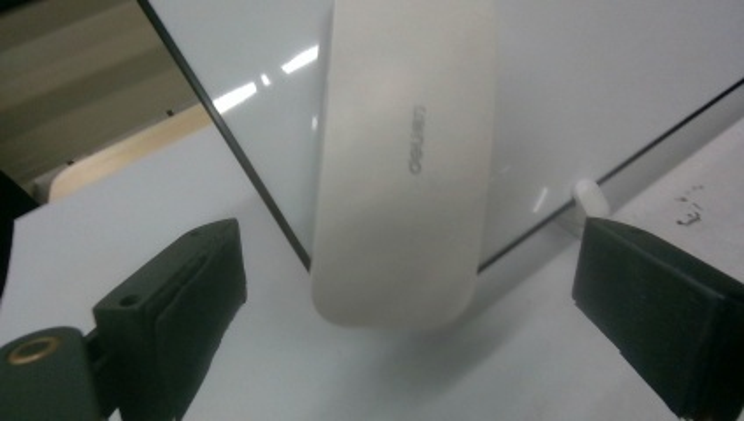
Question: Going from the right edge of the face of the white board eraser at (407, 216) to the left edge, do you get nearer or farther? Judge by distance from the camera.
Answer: Nearer.

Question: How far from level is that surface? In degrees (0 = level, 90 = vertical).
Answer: 50°.

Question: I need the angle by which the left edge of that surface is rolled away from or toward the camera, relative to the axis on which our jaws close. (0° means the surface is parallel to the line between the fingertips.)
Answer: Toward the camera by 8°.

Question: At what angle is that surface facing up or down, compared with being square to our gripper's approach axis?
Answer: Up by 11°.

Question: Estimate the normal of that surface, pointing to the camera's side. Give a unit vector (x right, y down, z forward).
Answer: x=0.14, y=0.12, z=-0.98

